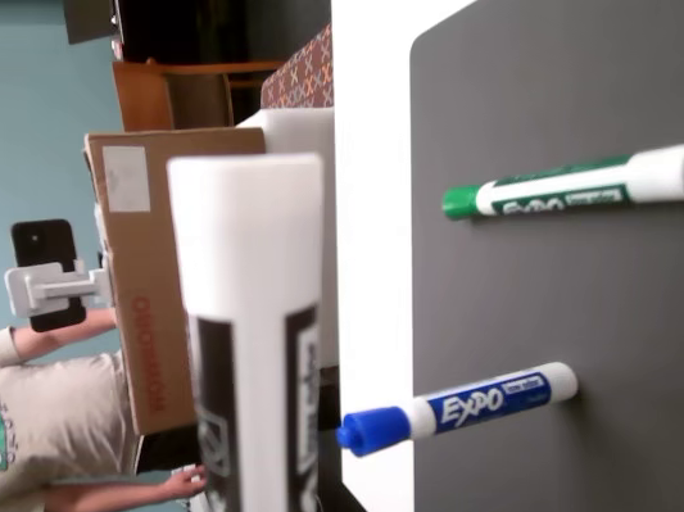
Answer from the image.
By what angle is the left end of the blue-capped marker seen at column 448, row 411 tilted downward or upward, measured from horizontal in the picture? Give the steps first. Ends: left column 338, row 441; right column 575, row 376
Result: 15 degrees downward.
